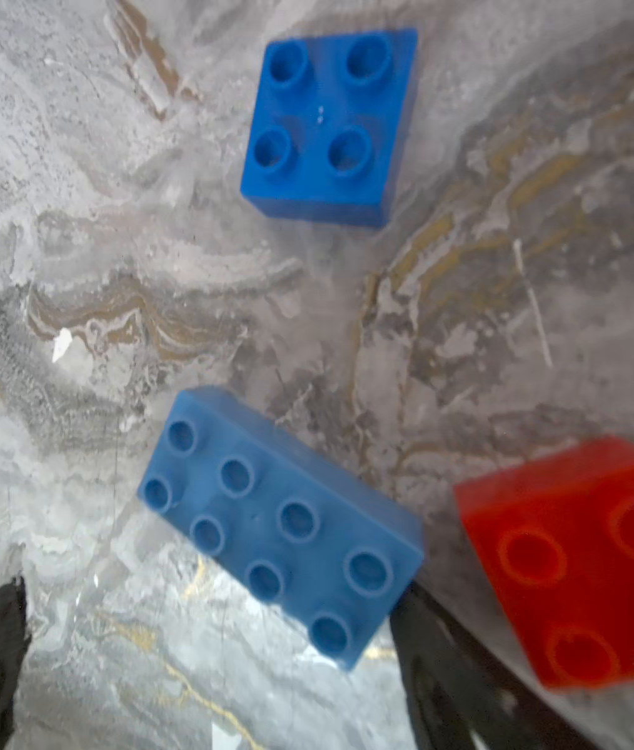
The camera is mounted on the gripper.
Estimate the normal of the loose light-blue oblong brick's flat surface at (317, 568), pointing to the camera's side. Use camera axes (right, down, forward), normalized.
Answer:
(-0.22, 0.06, -0.97)
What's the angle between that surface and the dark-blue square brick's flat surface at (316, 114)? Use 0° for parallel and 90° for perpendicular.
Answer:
0°
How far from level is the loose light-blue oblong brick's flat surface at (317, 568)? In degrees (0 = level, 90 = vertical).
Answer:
1°
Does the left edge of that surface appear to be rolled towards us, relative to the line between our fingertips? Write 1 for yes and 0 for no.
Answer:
0
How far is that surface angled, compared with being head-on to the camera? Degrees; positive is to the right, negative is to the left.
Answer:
-15
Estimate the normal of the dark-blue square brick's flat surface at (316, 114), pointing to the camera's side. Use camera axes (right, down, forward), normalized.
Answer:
(-0.22, 0.07, -0.97)
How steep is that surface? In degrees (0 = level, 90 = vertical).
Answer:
1°
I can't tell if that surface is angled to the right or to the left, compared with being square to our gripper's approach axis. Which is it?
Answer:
left
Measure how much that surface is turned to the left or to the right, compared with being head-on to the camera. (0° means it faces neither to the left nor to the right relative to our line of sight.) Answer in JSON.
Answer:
{"direction": "left", "degrees": 16}
